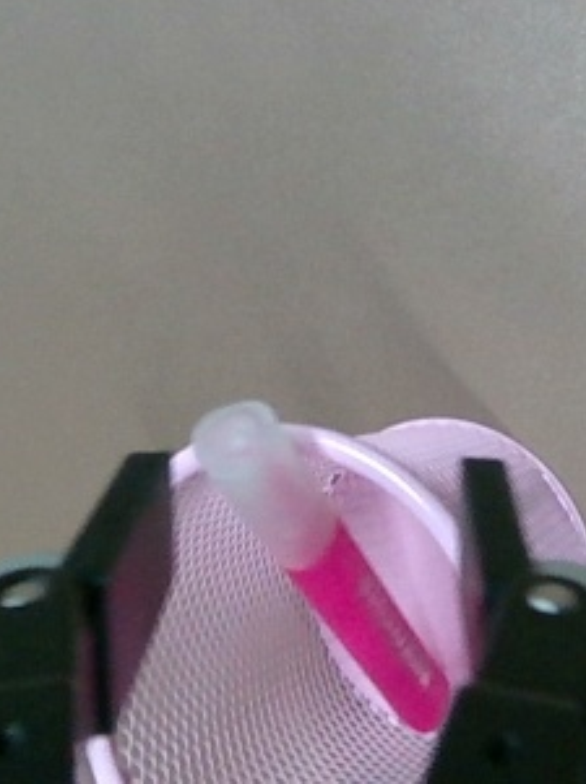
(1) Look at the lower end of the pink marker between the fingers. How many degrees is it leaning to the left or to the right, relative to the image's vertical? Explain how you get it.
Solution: Ends: lower column 438, row 725; upper column 216, row 408
Result: 35 degrees to the right
